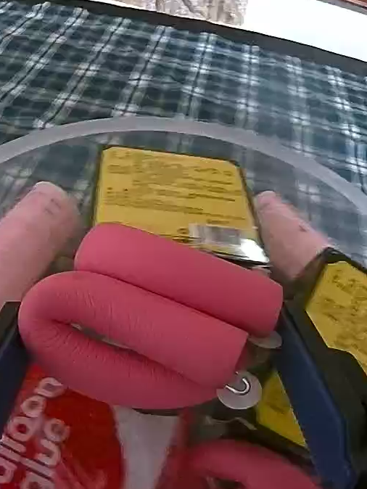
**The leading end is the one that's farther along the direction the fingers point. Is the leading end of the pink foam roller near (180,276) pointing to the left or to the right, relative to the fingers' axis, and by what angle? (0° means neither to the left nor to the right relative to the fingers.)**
68° left

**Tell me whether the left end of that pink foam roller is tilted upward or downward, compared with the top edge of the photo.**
up

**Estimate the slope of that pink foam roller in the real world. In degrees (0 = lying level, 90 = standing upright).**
4°

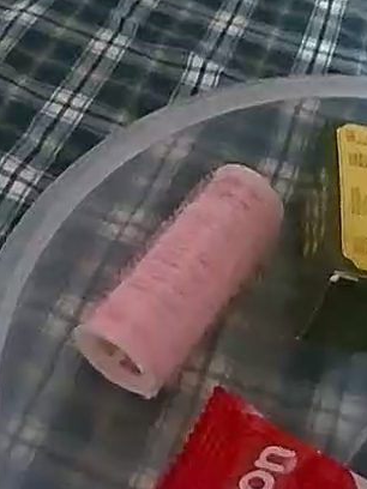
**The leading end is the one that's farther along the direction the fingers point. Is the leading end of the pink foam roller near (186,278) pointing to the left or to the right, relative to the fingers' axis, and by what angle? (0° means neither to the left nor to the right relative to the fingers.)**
34° right

